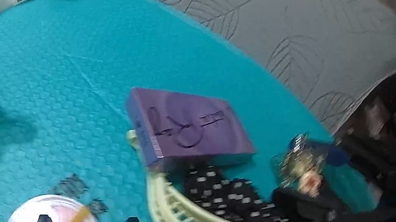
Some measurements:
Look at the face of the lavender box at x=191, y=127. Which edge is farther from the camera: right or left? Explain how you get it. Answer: Normal (right, down, forward): (0.55, -0.63, -0.55)
Result: right
